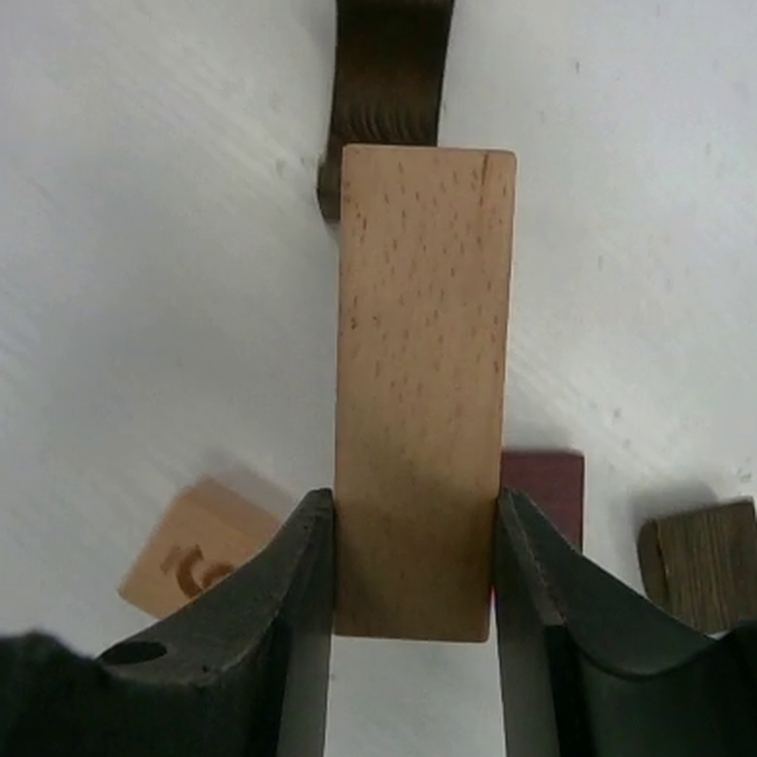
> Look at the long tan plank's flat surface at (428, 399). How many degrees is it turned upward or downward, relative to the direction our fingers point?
40 deg up
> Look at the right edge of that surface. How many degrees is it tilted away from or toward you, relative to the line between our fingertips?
4 deg away
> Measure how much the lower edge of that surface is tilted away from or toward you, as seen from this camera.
10 deg away
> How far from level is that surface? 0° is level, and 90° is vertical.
10 deg
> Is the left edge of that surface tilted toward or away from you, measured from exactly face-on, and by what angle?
4 deg toward
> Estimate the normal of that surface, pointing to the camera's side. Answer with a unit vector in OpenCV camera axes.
x=0.01, y=0.15, z=-0.99
